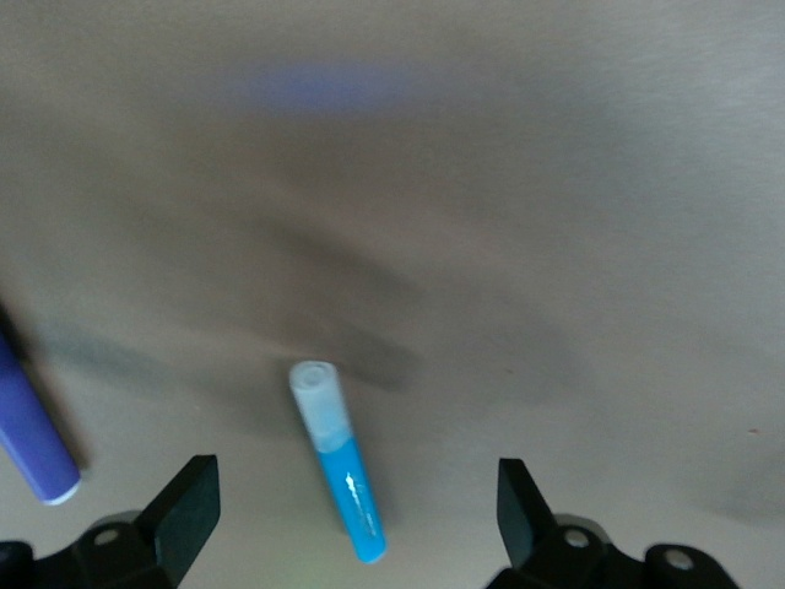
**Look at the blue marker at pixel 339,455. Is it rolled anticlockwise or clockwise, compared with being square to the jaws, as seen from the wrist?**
Anticlockwise.

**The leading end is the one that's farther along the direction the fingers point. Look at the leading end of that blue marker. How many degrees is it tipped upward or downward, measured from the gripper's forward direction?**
64° downward.

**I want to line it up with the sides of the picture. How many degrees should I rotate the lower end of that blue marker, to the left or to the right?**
Turn it 19° to the left.

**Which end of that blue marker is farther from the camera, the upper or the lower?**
The lower end.

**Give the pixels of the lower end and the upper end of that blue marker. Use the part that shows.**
375,561 and 307,360

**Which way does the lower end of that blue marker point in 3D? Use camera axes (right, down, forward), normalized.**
[0.16, 0.83, 0.53]

